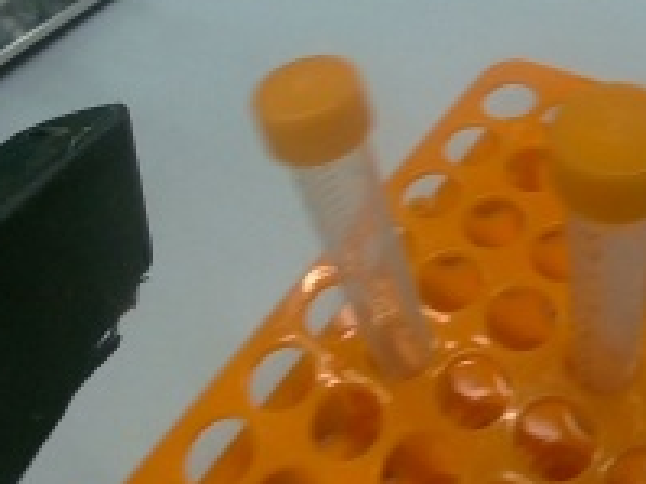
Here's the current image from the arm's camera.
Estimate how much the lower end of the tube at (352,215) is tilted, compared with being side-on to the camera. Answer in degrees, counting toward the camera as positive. -48
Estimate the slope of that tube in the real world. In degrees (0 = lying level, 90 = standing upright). 85 deg
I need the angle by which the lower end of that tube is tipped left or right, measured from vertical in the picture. right by 20 deg
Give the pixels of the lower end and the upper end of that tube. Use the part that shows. (410,374) and (295,61)
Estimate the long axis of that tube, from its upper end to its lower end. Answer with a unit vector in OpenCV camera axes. [0.28, 0.64, 0.72]
